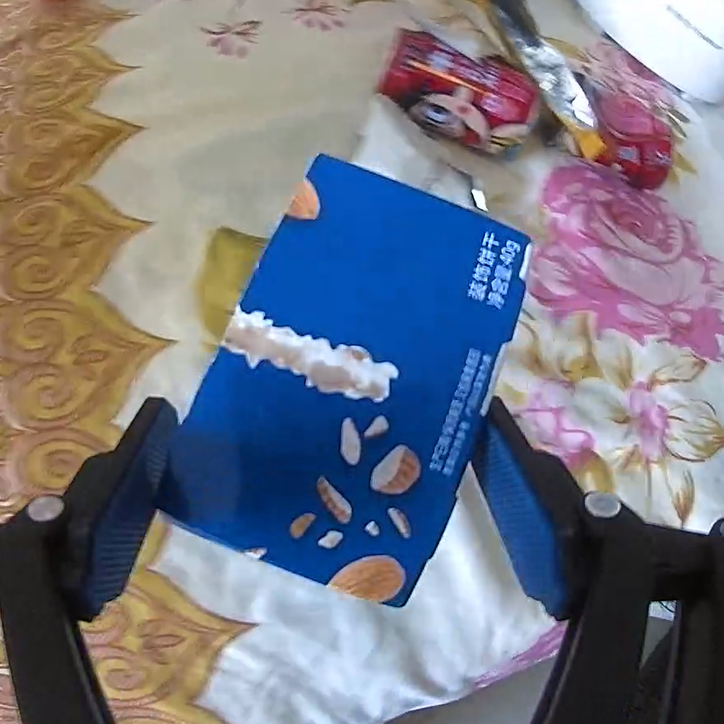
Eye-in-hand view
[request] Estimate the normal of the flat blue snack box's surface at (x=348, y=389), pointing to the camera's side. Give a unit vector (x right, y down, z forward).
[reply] (0.07, -0.16, -0.99)
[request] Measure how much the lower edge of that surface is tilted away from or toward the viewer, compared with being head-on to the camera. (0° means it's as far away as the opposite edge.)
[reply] 6 degrees toward.
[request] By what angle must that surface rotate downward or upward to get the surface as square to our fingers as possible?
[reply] Turn it 34 degrees down.
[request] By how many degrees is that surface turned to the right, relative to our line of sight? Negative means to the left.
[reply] 3
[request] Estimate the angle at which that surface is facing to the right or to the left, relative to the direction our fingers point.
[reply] 2 degrees left.
